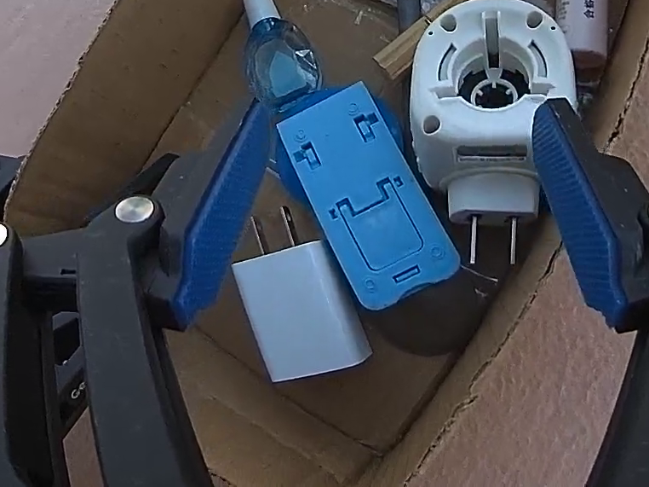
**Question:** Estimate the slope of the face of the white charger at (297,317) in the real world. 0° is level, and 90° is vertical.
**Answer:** 1 degree

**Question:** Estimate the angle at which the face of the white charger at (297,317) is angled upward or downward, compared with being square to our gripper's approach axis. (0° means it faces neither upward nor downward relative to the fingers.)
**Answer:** upward by 44 degrees

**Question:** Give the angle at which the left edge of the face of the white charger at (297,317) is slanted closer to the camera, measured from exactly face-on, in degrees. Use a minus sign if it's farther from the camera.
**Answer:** -20

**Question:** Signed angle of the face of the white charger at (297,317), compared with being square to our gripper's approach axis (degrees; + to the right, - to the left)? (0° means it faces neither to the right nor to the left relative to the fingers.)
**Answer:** -13

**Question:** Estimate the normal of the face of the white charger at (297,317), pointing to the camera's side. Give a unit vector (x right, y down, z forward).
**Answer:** (-0.29, 0.00, -0.96)

